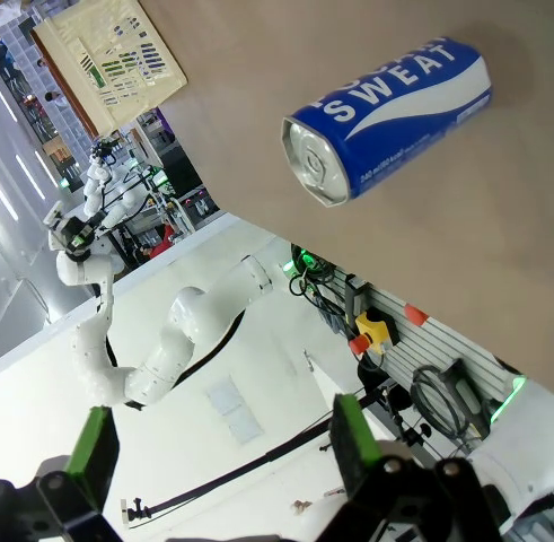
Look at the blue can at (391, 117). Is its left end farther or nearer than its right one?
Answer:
Nearer.
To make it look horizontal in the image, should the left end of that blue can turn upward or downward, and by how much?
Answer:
Turn it 33° up.
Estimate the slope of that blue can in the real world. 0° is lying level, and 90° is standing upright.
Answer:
87°.
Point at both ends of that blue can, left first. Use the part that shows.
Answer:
(299, 179) and (483, 58)
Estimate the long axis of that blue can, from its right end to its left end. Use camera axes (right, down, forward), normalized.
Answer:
(-0.80, 0.57, -0.18)
